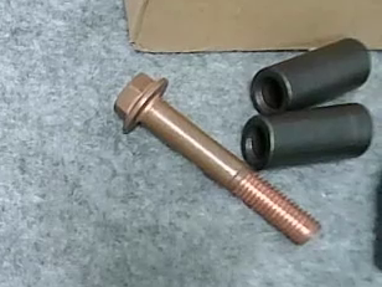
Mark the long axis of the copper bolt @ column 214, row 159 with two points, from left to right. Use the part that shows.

column 123, row 88 and column 313, row 236

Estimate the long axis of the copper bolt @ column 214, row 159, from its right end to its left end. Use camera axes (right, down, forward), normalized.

x=-0.77, y=-0.63, z=0.11

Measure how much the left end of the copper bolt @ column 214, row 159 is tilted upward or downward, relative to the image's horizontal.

38 degrees up

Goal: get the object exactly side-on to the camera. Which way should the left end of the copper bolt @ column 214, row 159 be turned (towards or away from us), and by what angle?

turn it 4 degrees towards us

